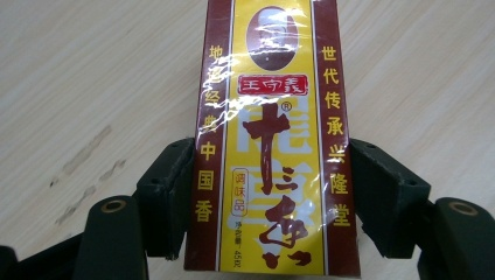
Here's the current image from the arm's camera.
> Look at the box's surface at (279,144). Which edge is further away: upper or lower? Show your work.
Normal (right, down, forward): [-0.05, -0.29, -0.96]
Result: the upper edge
